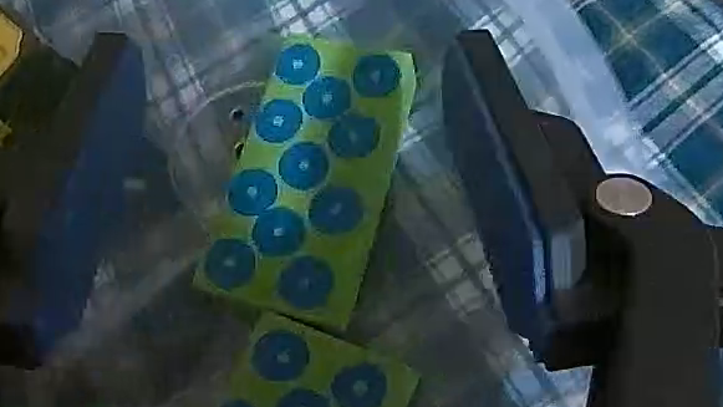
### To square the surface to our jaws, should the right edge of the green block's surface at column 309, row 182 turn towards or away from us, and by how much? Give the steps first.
Normal (right, down, forward): x=-0.12, y=-0.30, z=-0.94
Line between the fingertips: x=1.00, y=-0.02, z=0.08
Result: turn it 11 degrees away from us

